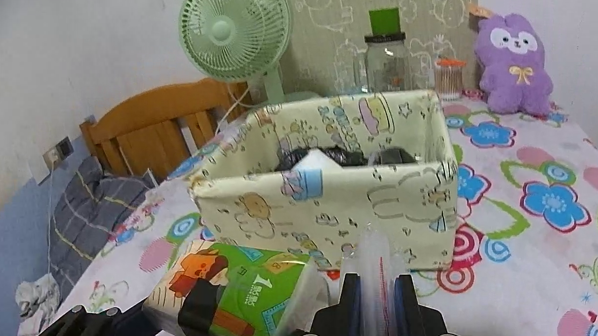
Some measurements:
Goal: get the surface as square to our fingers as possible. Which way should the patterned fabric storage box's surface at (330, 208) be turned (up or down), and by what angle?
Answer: turn it 25 degrees up
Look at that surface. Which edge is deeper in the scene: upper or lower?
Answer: lower
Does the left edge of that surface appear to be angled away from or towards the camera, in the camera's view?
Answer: away
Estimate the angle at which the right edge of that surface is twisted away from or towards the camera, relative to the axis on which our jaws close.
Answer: 3 degrees towards
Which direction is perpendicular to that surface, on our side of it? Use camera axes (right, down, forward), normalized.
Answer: x=-0.26, y=0.53, z=-0.81
